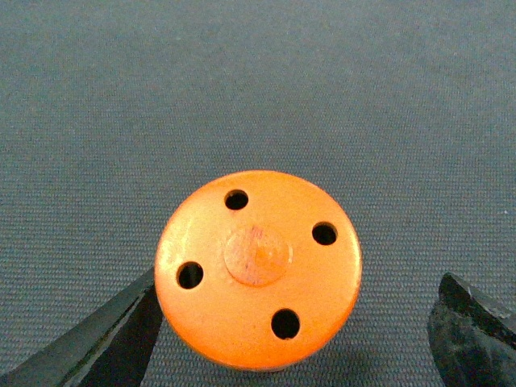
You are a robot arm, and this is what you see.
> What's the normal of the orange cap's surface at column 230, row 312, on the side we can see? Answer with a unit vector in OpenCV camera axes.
[-0.06, -0.42, -0.91]
